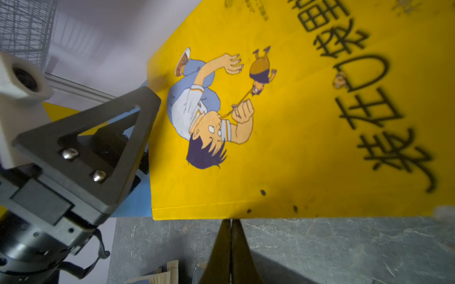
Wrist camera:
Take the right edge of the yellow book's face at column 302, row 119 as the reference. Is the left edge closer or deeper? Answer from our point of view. Deeper
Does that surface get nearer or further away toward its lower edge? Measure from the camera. Nearer
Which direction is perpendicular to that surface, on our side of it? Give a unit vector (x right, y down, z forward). (-0.61, -0.11, -0.79)
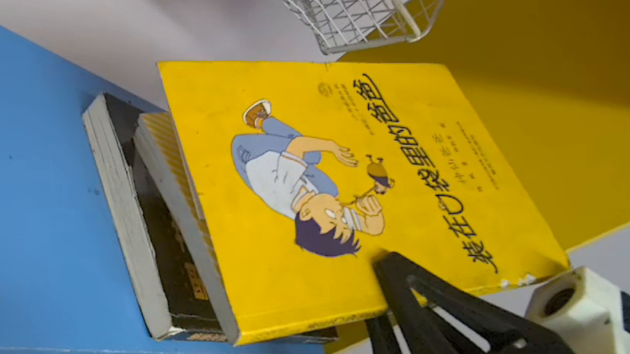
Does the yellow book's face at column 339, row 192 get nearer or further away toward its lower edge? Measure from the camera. Nearer
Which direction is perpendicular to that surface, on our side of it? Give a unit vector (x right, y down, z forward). (0.55, -0.55, -0.62)
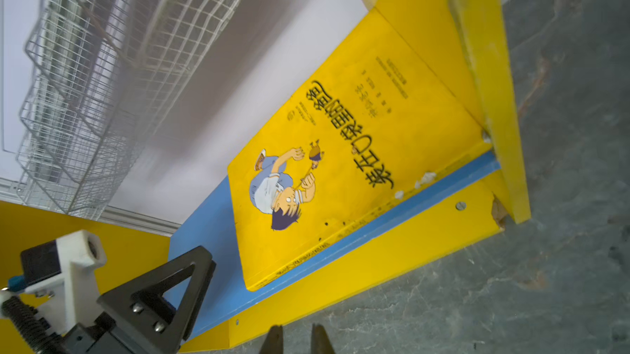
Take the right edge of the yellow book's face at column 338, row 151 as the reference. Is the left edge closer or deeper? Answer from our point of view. Deeper
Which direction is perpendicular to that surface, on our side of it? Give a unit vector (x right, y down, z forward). (-0.60, -0.30, -0.74)
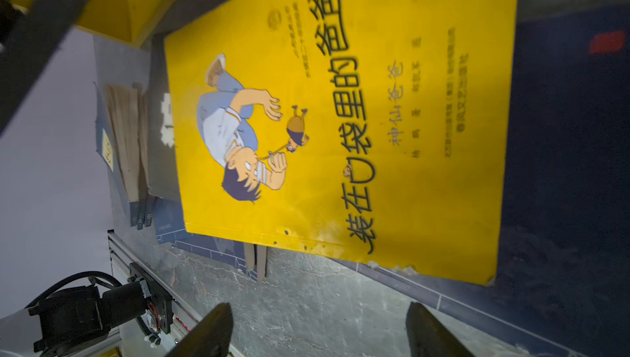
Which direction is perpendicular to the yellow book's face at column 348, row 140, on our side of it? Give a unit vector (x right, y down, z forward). (-0.49, 0.13, -0.86)
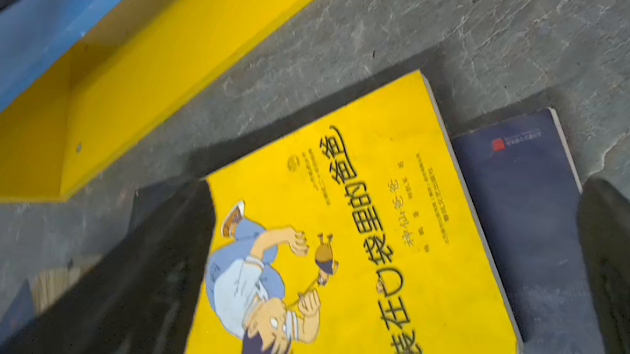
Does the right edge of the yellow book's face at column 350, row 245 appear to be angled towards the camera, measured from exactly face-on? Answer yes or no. Yes
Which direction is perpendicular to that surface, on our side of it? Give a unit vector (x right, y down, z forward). (-0.52, -0.02, -0.86)
